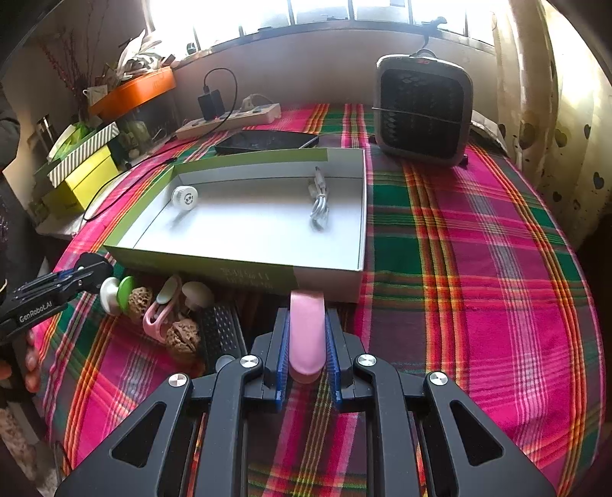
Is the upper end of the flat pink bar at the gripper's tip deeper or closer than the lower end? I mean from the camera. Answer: deeper
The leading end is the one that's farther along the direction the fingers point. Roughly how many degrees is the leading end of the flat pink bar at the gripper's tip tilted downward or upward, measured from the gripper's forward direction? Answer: 36 deg upward
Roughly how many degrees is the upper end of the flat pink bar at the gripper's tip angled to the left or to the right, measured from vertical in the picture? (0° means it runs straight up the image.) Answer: 1 deg to the right
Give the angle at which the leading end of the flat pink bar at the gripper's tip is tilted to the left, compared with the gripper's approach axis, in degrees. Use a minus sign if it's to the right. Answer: -2
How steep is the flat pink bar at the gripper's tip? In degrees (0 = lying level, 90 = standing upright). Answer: 1 deg
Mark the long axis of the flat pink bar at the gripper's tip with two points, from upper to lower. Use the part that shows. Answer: (308, 291) and (306, 383)
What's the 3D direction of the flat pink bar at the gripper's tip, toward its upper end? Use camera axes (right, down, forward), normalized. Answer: x=0.02, y=-0.76, z=0.65
